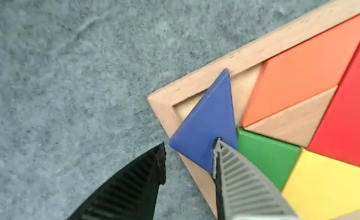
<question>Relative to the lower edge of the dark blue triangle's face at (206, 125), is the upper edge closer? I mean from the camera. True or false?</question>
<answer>True</answer>
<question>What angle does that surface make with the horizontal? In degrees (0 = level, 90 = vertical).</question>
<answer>2°</answer>
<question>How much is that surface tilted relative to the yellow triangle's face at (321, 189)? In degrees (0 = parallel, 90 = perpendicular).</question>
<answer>3°</answer>
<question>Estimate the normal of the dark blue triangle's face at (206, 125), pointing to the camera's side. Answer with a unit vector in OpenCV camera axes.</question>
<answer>[-0.03, 0.27, -0.96]</answer>
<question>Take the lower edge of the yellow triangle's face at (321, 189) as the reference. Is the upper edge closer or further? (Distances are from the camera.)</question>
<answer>Closer</answer>
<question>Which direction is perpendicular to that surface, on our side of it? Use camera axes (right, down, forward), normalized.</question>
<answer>[-0.04, 0.32, -0.95]</answer>
